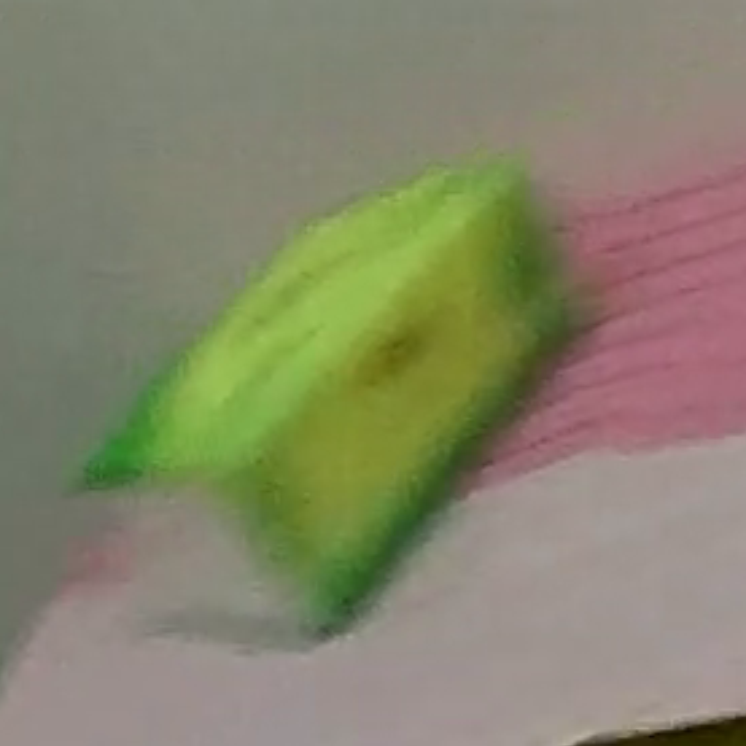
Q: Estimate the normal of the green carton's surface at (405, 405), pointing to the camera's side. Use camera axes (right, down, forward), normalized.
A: (0.56, -0.04, -0.82)
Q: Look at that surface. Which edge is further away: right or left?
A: right
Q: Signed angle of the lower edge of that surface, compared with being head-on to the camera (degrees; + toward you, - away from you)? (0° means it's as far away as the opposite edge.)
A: 2
